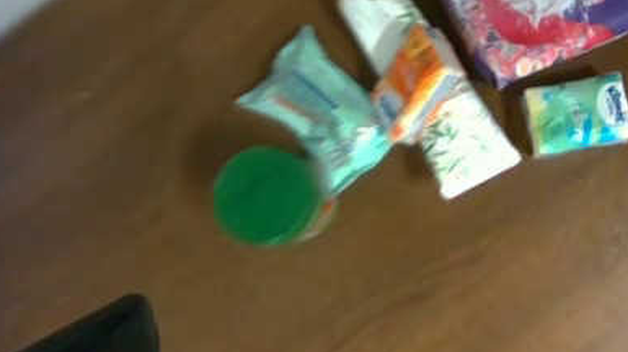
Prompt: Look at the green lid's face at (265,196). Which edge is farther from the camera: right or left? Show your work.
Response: Normal (right, down, forward): (-0.30, -0.07, -0.95)
Result: left

